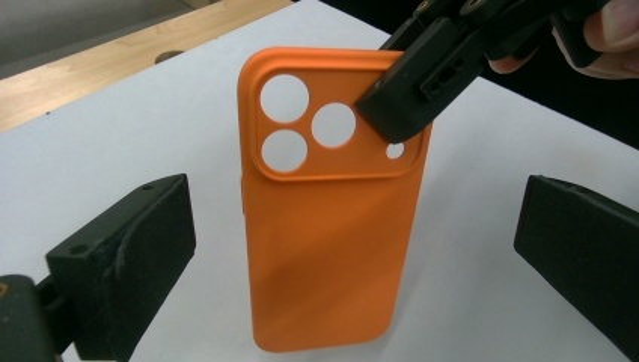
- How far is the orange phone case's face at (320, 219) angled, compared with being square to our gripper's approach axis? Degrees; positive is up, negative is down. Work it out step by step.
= Normal (right, down, forward): (0.20, 0.43, -0.88)
Fingers: (0.00, -0.32, 0.95)
Result: -8
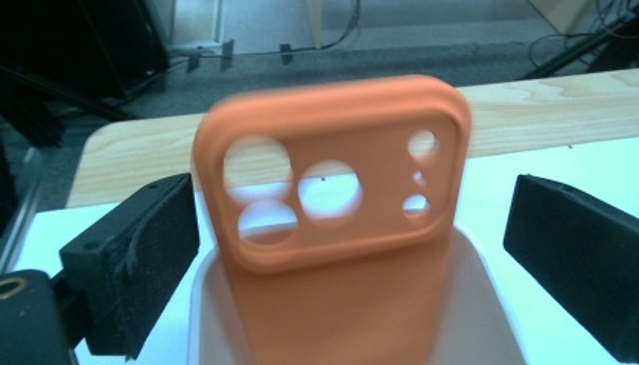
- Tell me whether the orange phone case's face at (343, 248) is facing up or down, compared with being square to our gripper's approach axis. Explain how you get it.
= Normal (right, down, forward): (0.14, 0.52, -0.85)
Fingers: (-0.01, -0.32, 0.95)
Result: Down.
